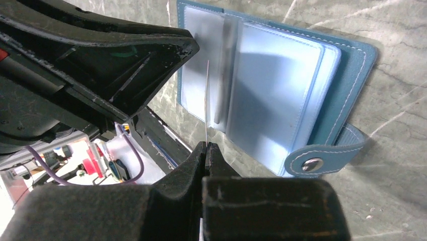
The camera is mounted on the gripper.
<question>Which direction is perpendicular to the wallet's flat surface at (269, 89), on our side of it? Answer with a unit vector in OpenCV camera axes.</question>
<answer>(-0.79, 0.32, -0.52)</answer>
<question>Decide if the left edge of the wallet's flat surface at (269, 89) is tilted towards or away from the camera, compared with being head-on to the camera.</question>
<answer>away from the camera</answer>
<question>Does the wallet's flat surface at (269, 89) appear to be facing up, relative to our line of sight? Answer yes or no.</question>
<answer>no</answer>
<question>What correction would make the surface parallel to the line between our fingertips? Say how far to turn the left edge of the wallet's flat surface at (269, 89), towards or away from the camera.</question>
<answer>turn it 51° towards the camera</answer>
